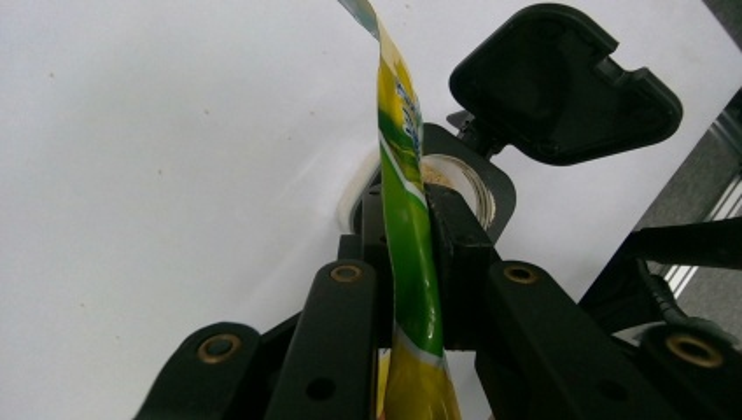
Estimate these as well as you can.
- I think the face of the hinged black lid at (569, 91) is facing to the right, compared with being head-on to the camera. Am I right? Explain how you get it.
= Normal (right, down, forward): [-0.52, 0.82, -0.23]
Result: No
